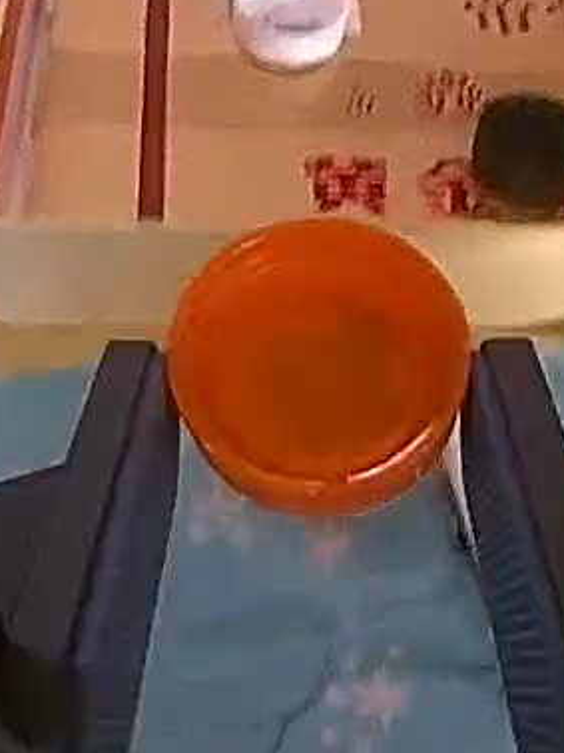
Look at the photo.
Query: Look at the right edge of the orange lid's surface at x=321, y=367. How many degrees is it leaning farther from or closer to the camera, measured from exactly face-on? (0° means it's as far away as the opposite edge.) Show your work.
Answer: Normal (right, down, forward): [0.03, -0.27, -0.96]
Result: 4° farther
